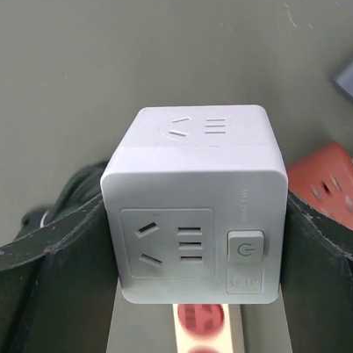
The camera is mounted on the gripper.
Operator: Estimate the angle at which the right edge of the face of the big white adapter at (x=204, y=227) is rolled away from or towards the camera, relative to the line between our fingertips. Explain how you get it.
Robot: Normal (right, down, forward): (-0.12, 0.47, -0.87)
Line between the fingertips: (1.00, 0.01, -0.08)
Result: Towards by 3°
